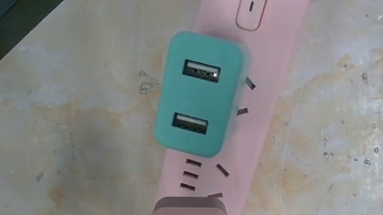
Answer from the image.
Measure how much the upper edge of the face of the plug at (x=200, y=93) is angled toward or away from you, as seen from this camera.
toward by 4 deg

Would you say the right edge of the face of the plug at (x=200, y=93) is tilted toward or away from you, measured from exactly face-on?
toward

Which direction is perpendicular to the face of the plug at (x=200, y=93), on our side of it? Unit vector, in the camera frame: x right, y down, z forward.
x=-0.18, y=0.11, z=-0.98

